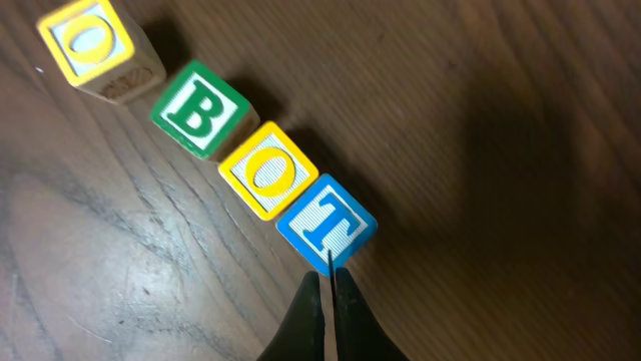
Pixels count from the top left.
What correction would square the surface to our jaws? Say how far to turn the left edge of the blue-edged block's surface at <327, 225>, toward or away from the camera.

Turn it toward the camera by 1°.

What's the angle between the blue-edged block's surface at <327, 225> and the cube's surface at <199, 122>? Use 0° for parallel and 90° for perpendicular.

9°.

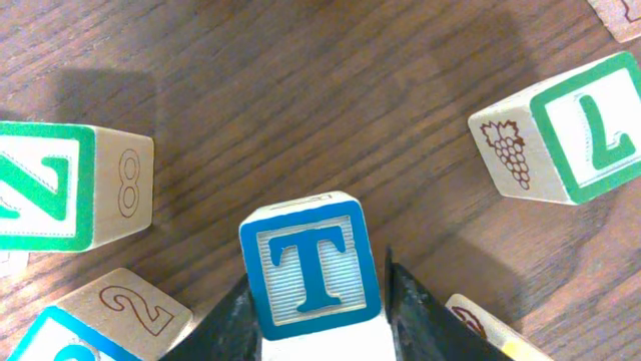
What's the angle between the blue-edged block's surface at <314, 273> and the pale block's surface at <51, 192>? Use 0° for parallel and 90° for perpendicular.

1°.

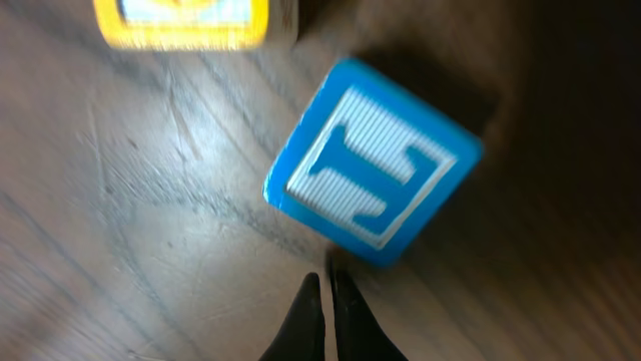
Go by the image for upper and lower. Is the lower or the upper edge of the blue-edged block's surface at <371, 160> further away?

Lower.

